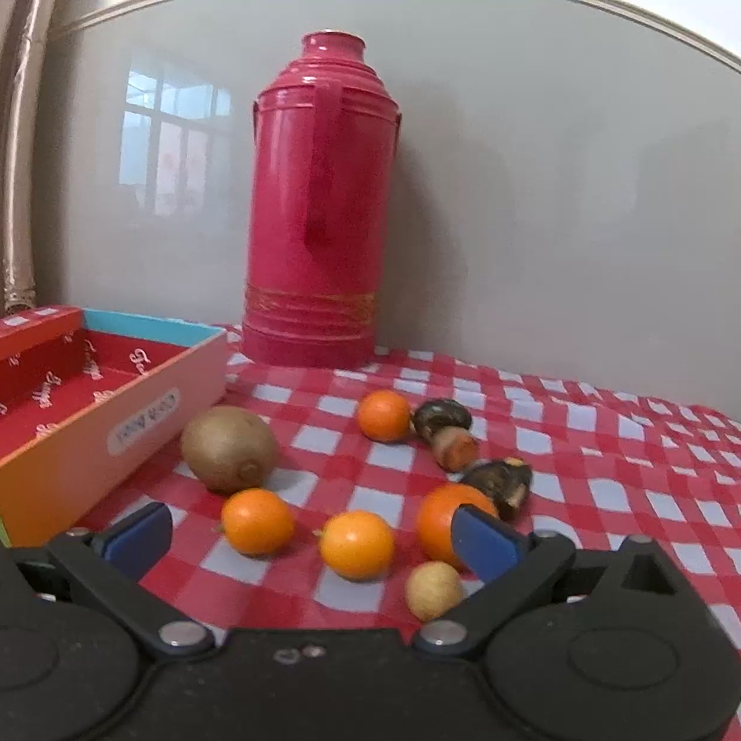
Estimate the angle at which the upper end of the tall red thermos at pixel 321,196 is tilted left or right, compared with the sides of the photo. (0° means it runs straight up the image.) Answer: 4° right.
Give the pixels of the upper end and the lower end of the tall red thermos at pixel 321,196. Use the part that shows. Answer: 332,30 and 309,367
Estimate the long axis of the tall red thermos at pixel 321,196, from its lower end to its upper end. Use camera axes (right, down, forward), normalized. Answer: [0.11, -0.92, -0.37]
